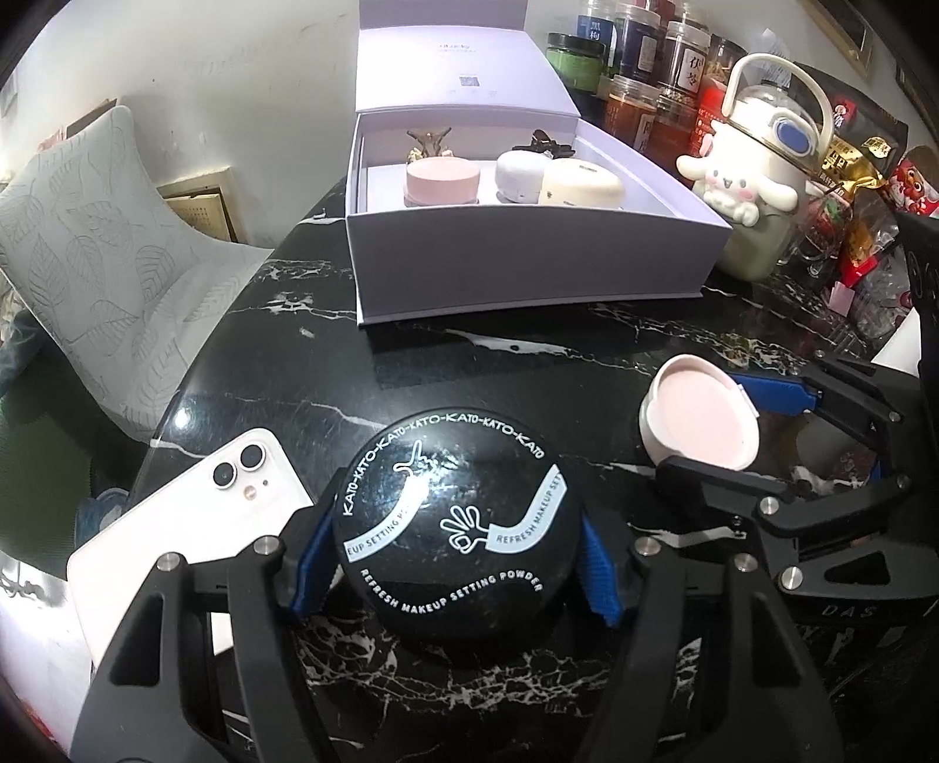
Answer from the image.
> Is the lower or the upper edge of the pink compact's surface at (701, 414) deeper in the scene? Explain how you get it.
Normal (right, down, forward): [0.04, -0.61, -0.79]
Result: Upper.
